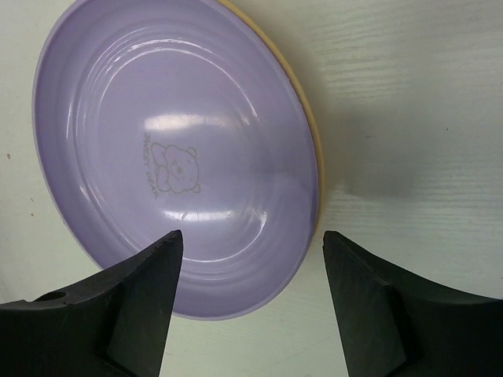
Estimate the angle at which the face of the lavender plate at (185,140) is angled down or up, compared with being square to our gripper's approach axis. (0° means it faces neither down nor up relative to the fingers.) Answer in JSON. {"direction": "up", "degrees": 29}
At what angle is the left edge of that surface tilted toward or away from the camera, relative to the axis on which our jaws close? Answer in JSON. {"direction": "away", "degrees": 23}
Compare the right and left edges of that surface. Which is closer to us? the right edge
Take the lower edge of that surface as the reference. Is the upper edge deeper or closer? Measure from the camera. closer
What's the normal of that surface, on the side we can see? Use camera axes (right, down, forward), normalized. (-0.40, 0.31, -0.86)
